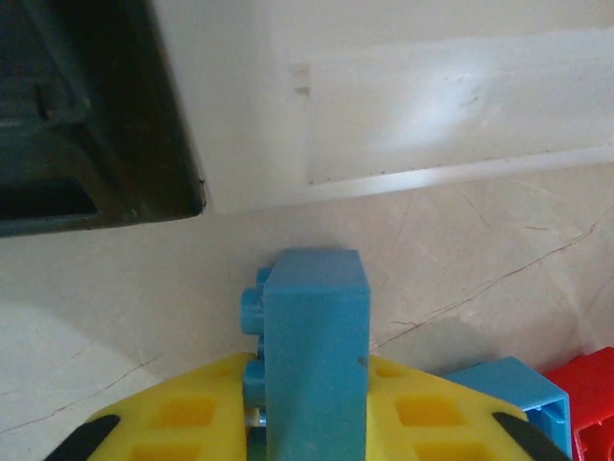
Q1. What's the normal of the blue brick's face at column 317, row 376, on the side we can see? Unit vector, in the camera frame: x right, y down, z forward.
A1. x=-0.03, y=0.15, z=-0.99

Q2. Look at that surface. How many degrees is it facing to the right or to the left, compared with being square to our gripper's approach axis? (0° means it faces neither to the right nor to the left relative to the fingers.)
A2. 3 deg left

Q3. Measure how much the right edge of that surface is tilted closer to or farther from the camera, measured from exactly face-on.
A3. 0 deg

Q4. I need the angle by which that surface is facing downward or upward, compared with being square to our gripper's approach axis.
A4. 17 deg up

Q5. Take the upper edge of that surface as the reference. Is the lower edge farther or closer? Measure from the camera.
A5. farther

